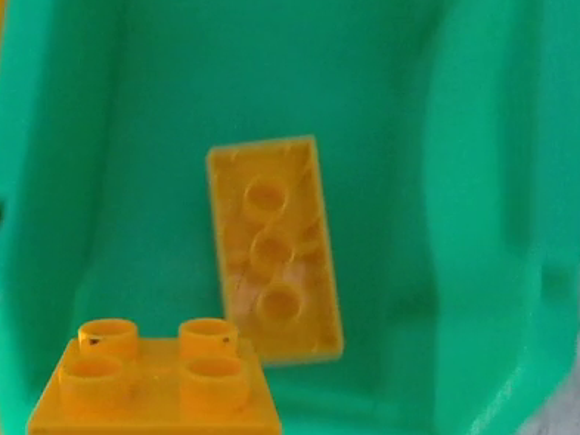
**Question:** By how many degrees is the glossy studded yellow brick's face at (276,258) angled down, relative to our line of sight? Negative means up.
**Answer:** -11

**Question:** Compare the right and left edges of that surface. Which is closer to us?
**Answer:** The left edge

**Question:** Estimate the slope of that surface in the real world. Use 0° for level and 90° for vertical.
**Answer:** 3 deg

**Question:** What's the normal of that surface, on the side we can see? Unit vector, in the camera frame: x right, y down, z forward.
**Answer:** [0.17, -0.25, -0.95]

